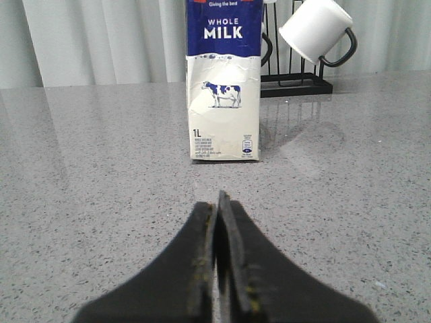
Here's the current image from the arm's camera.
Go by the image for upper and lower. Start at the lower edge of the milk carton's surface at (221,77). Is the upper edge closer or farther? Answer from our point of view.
closer
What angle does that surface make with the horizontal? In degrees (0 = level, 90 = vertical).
88 degrees
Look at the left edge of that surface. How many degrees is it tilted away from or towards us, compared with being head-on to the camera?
4 degrees away
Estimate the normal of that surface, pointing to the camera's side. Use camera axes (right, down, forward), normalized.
x=-0.09, y=0.40, z=-0.91
